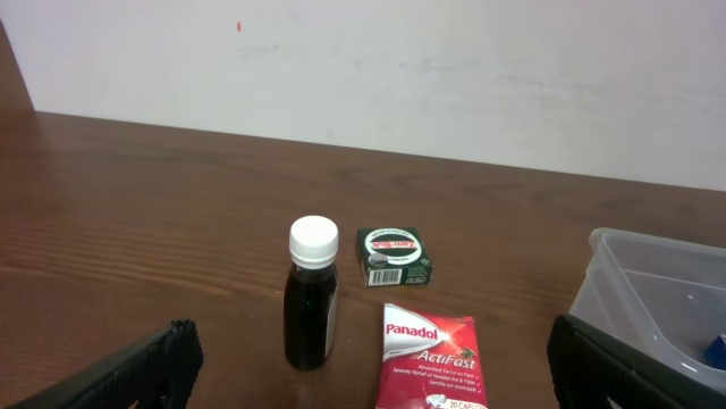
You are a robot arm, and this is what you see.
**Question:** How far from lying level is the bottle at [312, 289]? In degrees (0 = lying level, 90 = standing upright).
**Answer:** 83°.

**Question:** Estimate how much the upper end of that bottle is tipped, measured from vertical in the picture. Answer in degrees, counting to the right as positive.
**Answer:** 4

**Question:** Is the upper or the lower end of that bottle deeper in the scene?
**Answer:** Lower.

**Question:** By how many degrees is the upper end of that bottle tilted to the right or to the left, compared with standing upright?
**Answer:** 2° right.

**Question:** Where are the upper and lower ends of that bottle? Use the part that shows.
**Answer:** [317, 216] and [306, 369]

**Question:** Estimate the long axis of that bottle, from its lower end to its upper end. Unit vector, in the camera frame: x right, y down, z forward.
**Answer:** (0.12, -0.90, -0.41)

